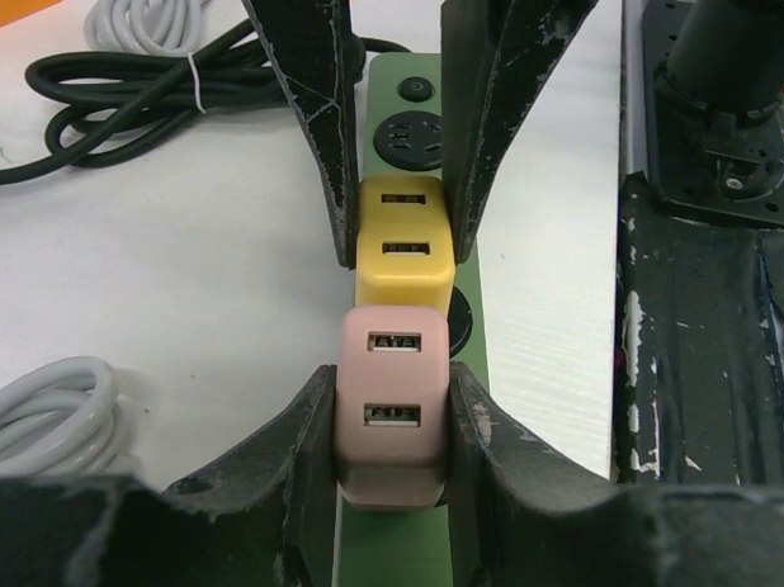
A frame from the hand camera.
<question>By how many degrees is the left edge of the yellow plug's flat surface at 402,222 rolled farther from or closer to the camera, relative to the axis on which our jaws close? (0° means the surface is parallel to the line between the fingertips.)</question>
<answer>Closer by 2 deg</answer>
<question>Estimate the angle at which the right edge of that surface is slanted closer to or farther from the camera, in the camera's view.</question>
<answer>Farther by 3 deg</answer>
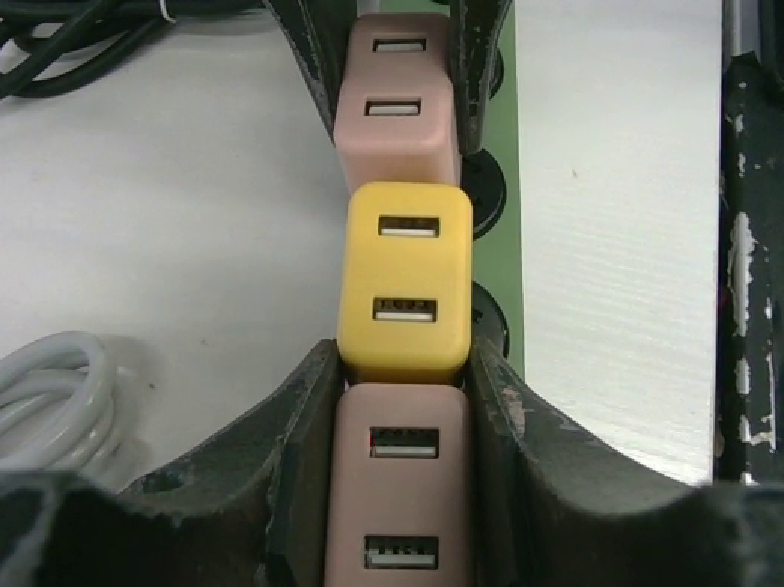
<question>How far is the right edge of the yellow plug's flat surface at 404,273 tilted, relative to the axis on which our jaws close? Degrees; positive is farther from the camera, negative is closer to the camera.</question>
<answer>-1</answer>
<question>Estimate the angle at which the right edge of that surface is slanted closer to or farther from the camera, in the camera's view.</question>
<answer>Closer by 2 deg</answer>
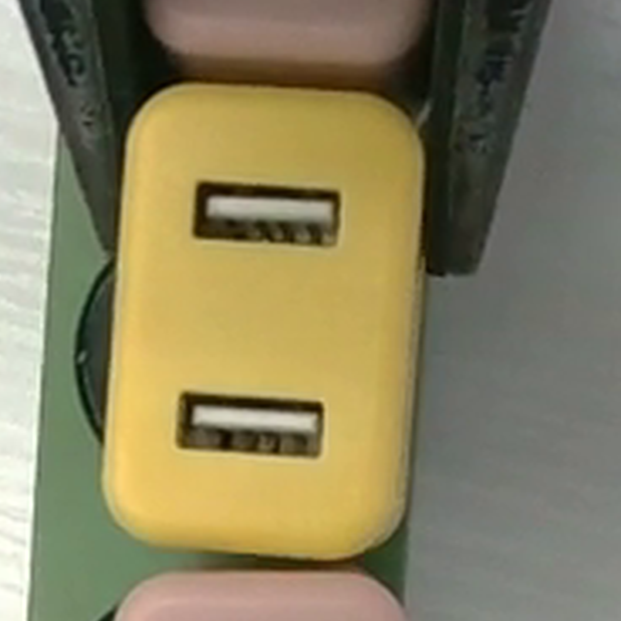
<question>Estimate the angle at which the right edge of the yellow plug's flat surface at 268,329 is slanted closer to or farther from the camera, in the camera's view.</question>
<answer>Closer by 1 deg</answer>
